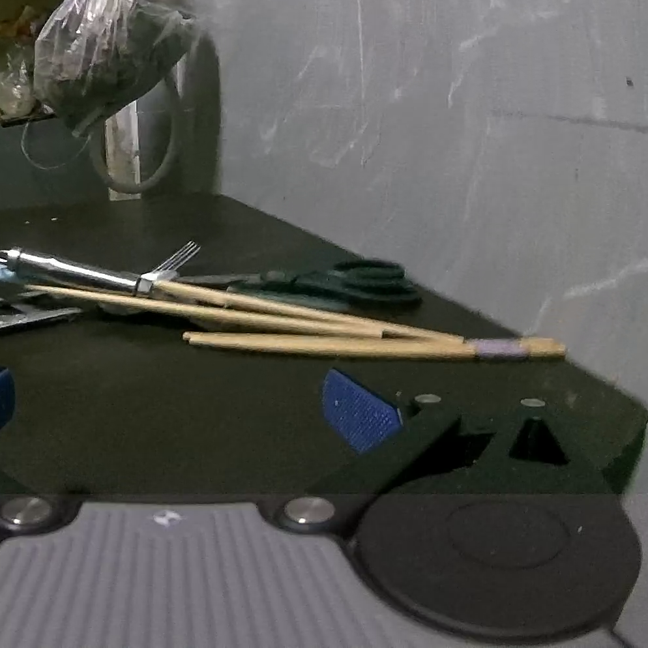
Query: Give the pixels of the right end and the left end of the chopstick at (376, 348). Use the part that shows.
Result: (566, 349) and (183, 338)
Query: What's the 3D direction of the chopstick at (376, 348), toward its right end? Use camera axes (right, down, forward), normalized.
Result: [1.00, 0.05, 0.08]
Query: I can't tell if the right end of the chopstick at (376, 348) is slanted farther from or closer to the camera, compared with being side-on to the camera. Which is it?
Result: farther from the camera
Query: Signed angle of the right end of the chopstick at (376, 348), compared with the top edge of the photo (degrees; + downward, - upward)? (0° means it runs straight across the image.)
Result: 2
